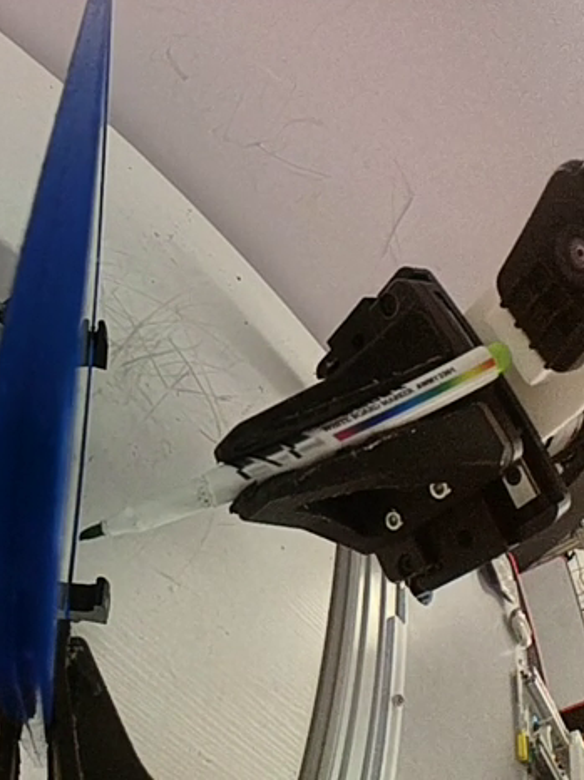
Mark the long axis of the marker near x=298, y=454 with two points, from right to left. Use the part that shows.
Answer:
x=508, y=350 and x=80, y=538
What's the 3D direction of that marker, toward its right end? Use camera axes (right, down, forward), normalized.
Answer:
x=0.89, y=-0.36, z=0.28
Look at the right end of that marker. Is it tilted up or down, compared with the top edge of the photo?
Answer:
Up.
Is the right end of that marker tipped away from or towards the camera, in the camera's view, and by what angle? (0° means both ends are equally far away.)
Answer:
Away by 17°.
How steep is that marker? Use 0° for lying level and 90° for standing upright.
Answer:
51°.
